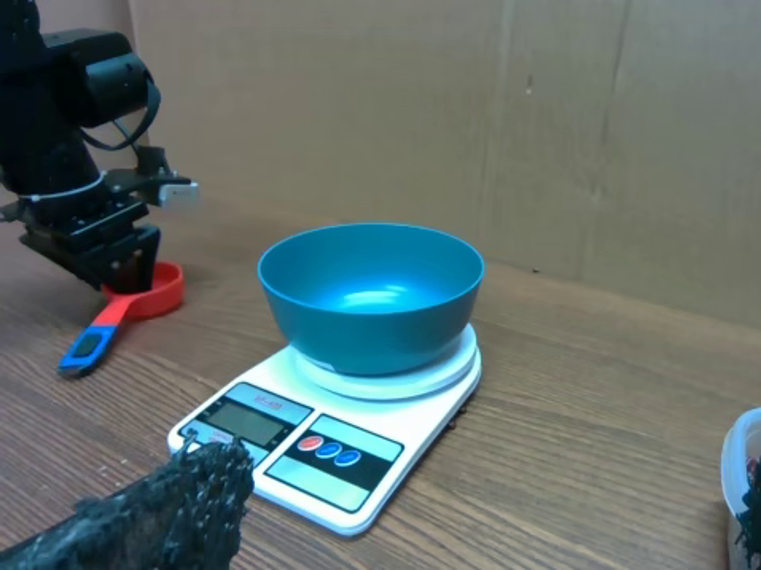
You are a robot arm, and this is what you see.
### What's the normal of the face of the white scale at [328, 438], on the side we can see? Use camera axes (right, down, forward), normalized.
x=-0.06, y=-0.85, z=-0.52

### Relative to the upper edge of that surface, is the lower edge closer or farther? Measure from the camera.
Closer.

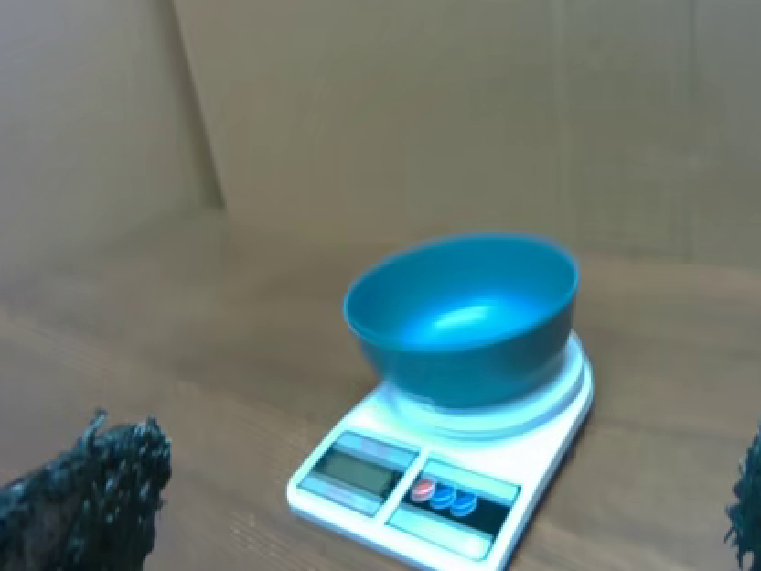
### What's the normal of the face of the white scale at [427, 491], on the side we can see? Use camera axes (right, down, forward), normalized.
x=-0.25, y=-0.83, z=-0.49

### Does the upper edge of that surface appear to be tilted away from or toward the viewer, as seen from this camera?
Away.

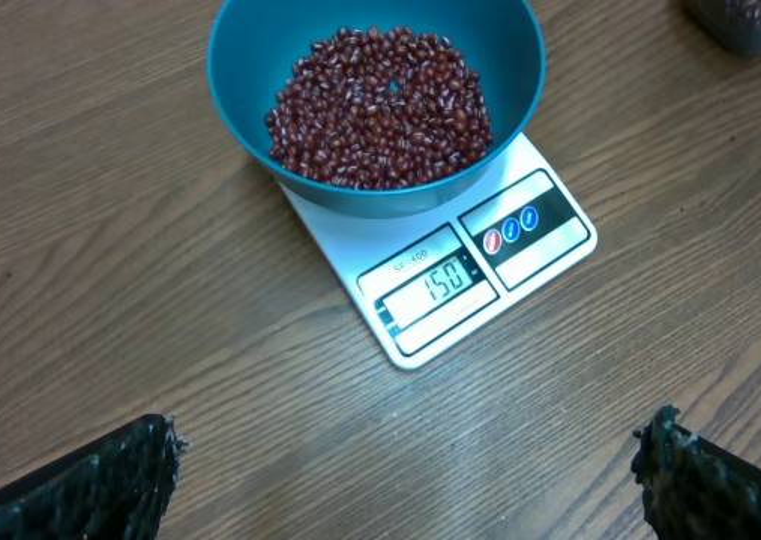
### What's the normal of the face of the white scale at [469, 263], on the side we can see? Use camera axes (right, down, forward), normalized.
x=0.02, y=-0.25, z=-0.97

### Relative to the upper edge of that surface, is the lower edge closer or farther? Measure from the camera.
Closer.

